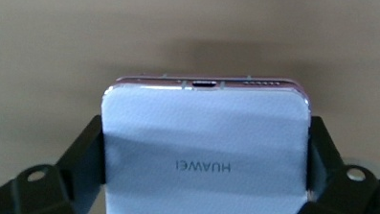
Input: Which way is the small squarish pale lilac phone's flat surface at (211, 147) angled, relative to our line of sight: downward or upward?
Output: down
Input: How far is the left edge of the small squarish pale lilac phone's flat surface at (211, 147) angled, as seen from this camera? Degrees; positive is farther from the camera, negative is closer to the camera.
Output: 5
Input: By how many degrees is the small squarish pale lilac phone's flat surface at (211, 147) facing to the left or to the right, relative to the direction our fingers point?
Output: 2 degrees left
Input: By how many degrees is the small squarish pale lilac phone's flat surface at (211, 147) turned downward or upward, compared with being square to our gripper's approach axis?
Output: 2 degrees down
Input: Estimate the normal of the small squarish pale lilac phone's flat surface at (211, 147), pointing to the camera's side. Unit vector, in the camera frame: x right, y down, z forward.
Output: x=-0.13, y=0.42, z=-0.90
